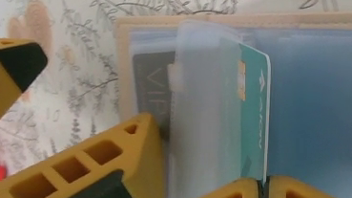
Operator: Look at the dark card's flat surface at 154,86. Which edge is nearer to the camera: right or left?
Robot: right
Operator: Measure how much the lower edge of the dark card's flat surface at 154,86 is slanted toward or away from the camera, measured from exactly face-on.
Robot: away by 9 degrees
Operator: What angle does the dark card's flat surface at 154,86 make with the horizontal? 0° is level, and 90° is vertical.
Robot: 8 degrees
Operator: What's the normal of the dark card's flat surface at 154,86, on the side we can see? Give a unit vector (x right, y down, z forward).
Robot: [-0.71, 0.13, -0.69]
